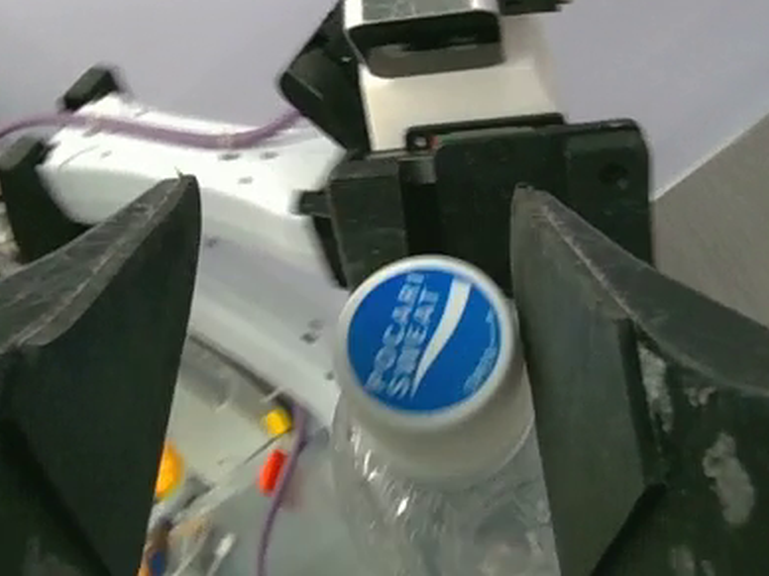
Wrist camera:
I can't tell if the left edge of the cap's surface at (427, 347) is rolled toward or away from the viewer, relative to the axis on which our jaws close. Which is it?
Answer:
away
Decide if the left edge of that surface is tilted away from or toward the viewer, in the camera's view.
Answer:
away
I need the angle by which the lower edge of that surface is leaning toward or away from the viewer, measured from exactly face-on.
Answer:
toward by 19°
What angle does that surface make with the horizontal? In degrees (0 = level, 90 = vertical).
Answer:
42°
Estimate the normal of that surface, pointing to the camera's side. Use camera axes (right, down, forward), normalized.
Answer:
[-0.23, -0.38, -0.90]
